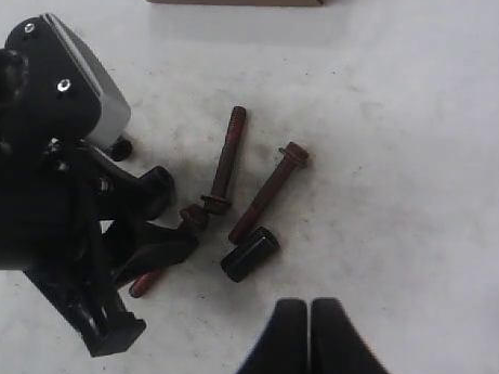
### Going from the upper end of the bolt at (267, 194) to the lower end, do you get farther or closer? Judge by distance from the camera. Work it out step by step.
Ends: lower (232, 242); upper (301, 147)
Axis, upper to lower (right, down, forward): [-0.57, 0.80, 0.18]
Result: Farther.

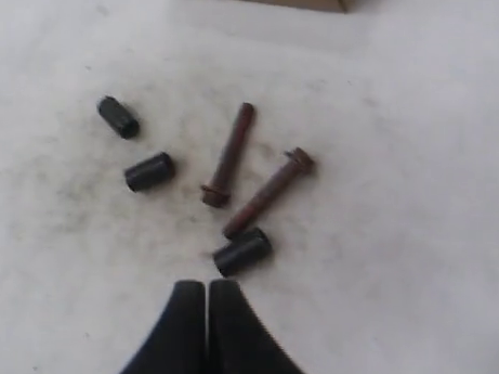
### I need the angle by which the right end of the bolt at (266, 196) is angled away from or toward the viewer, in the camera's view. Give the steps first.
Ends: right (308, 154); left (225, 237)
Axis, left to right (right, down, forward): [0.69, -0.70, -0.16]
Result: Toward by 9 deg.

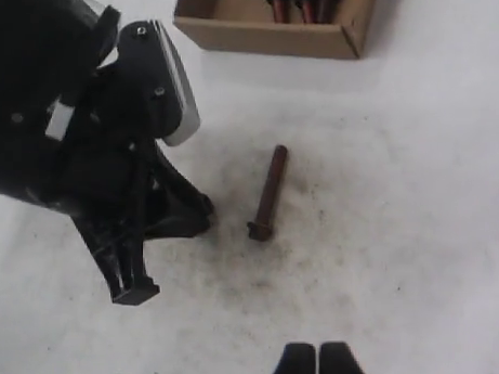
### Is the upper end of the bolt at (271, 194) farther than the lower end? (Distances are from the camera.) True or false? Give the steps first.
Ends: upper (283, 146); lower (258, 241)
Axis, lower to upper (right, down, forward): [0.25, -0.91, 0.34]
Result: True.

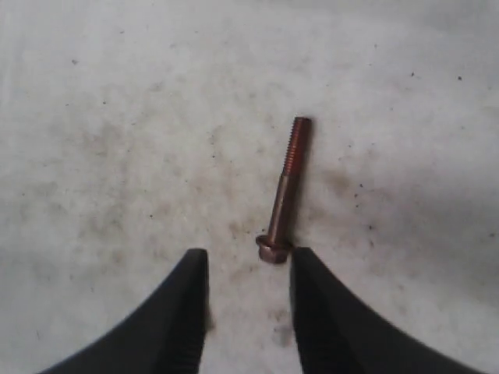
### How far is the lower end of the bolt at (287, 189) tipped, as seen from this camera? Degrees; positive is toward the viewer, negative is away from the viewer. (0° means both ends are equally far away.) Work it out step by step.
Ends: lower (270, 262); upper (305, 117)
Axis, upper to lower (right, down, forward): [-0.22, 0.96, 0.14]
Result: -8

